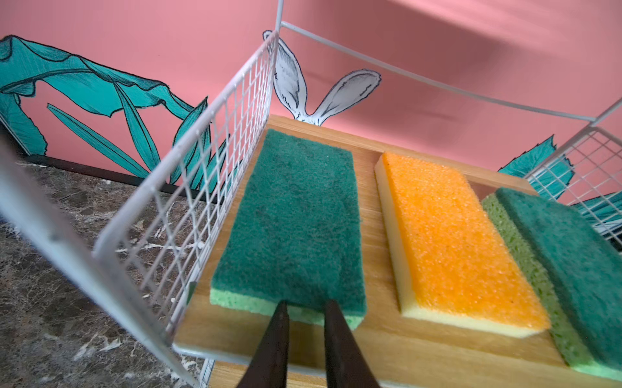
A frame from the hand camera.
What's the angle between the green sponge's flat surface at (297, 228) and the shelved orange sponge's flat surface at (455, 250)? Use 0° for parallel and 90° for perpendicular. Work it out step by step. Normal (right, down, forward): [0.19, -0.66, -0.72]
Other normal: [0.20, -0.65, -0.73]
Result: 1 degree.
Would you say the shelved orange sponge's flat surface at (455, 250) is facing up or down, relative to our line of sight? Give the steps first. Normal (right, down, forward): [0.20, -0.65, -0.73]
Result: Up.
